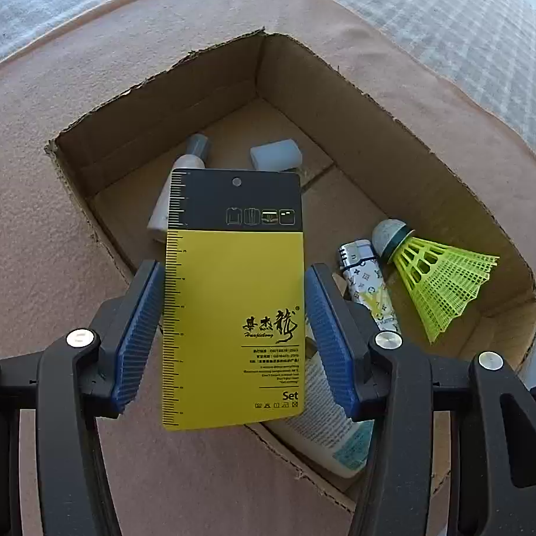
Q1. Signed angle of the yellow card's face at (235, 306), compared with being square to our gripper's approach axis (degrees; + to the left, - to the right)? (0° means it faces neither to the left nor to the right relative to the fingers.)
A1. -1

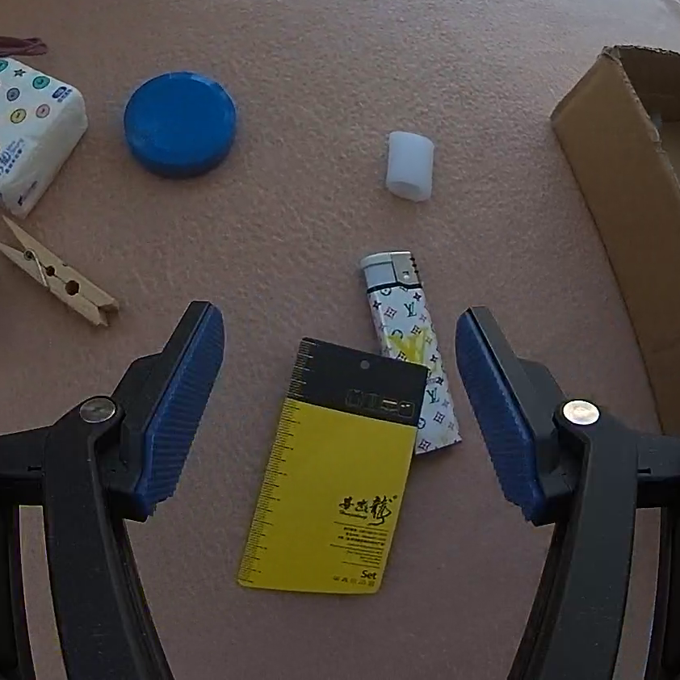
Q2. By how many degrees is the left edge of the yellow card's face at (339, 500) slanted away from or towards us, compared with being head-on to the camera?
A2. Towards us by 7°.

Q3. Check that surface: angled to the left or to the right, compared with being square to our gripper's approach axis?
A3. To the right.

